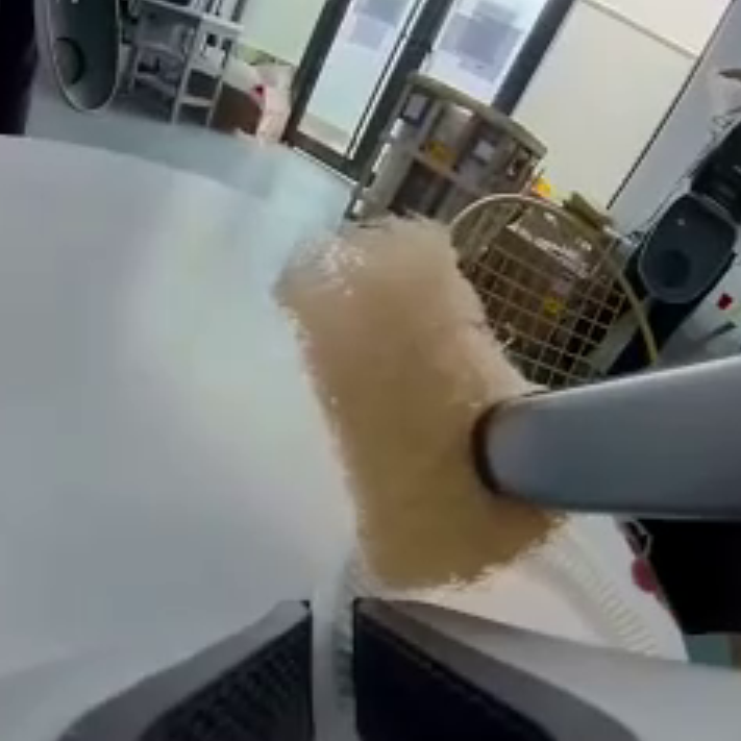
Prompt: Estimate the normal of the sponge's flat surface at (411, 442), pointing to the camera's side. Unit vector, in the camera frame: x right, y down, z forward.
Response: (-0.13, -0.05, -0.99)

